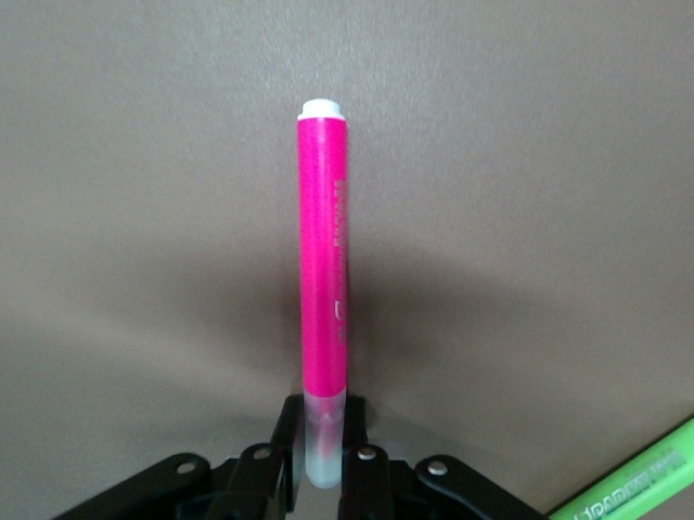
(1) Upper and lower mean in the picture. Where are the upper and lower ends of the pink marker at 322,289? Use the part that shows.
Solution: 321,99 and 323,488
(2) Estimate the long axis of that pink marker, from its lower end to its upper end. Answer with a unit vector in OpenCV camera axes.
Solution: (0.01, -0.97, -0.23)
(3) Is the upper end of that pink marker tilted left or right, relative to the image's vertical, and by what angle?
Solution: 0 degrees
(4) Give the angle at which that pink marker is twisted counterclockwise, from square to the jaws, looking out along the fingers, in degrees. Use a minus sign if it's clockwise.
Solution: -2
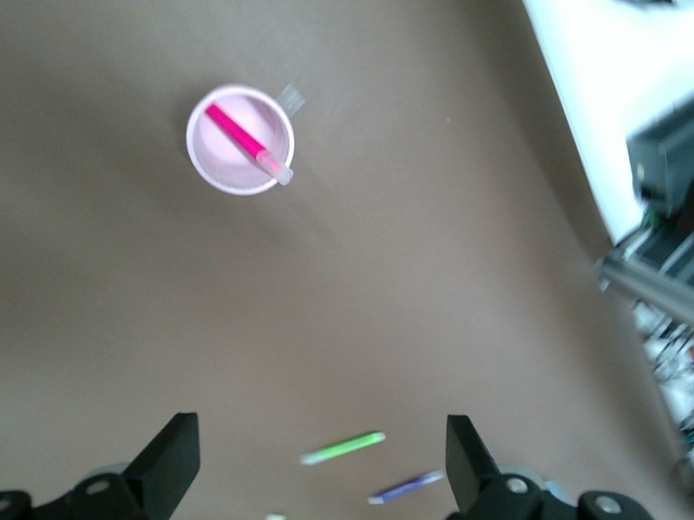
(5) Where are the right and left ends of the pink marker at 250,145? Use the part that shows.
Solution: 289,181 and 207,107
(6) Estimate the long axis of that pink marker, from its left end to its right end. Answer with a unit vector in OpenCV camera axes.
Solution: (0.74, 0.66, 0.10)
